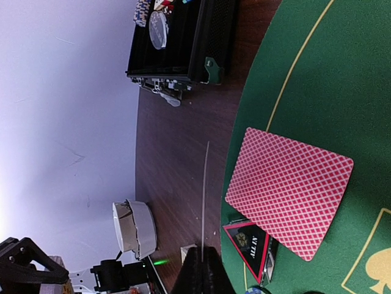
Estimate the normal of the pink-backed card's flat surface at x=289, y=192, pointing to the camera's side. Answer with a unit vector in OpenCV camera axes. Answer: x=-0.84, y=-0.16, z=-0.52
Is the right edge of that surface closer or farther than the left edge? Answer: closer
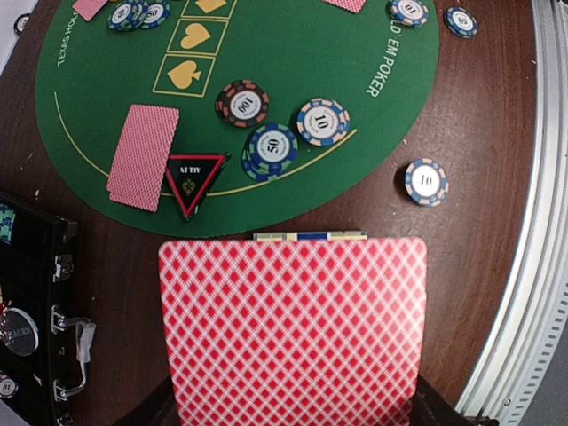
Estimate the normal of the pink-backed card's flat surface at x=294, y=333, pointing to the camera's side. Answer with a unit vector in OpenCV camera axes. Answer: x=0.00, y=0.00, z=-1.00
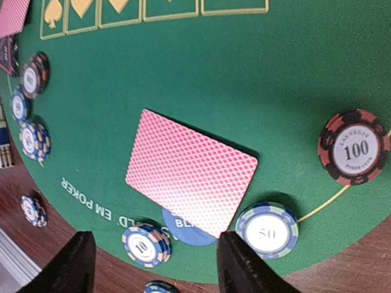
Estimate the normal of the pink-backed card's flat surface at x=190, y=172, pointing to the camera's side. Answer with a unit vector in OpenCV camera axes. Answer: x=-0.42, y=0.19, z=-0.89
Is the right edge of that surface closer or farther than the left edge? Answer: closer
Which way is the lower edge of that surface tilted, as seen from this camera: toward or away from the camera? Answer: away from the camera
